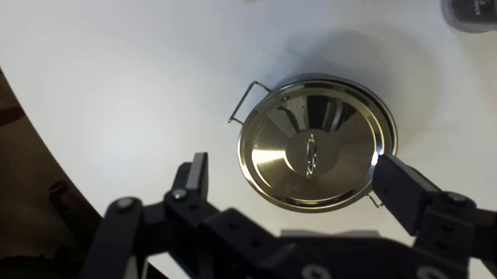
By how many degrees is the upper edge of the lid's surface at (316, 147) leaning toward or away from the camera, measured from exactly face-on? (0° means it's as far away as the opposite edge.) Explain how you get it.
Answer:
Normal (right, down, forward): [-0.12, 0.37, -0.92]
Result: toward by 23 degrees
